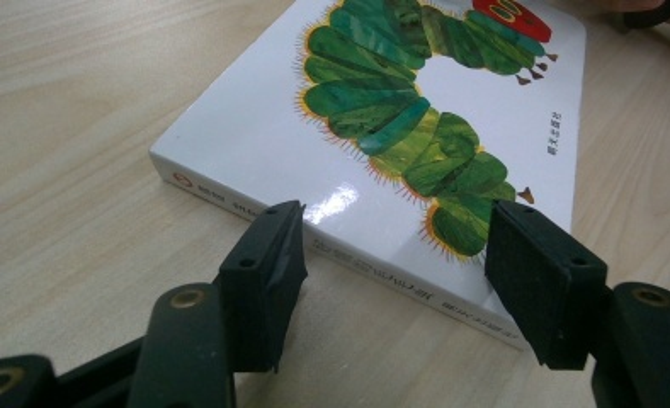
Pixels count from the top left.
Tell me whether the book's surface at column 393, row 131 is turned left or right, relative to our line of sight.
right
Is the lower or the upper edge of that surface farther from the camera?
the upper edge
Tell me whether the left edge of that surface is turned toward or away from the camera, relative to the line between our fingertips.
toward the camera
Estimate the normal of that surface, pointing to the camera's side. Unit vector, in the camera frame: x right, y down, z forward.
x=0.16, y=-0.48, z=-0.86
